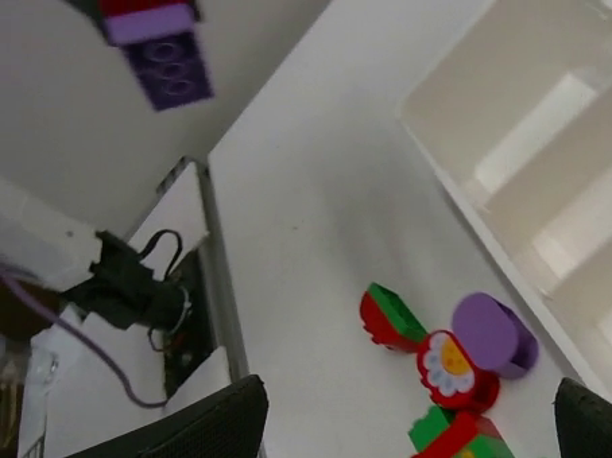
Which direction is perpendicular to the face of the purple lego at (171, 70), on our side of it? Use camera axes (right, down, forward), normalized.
(0.21, 0.88, -0.42)
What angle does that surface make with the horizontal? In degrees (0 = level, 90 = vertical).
72°.
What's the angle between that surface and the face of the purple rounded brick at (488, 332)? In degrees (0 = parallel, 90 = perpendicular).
71°.
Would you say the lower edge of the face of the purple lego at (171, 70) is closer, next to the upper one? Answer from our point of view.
No.
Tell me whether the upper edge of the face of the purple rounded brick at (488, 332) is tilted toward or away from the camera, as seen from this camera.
Away from the camera.
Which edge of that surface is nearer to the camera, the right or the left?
The right edge.
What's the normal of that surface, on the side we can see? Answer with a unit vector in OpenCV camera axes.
(-0.74, -0.43, -0.52)
